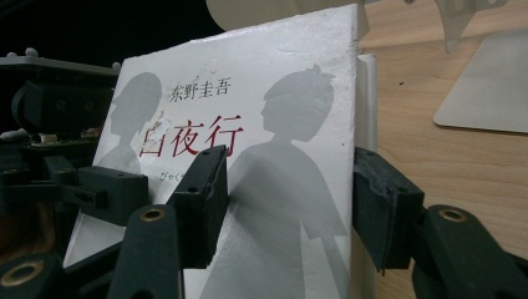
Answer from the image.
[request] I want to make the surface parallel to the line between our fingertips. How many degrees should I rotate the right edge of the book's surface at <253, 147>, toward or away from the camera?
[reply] turn it 25 degrees away from the camera
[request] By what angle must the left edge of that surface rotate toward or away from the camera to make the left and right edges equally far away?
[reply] turn it 28 degrees toward the camera
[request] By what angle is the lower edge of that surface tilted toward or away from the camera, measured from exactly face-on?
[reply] 21 degrees toward
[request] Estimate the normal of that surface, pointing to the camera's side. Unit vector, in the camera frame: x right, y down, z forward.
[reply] (-0.41, -0.31, -0.86)
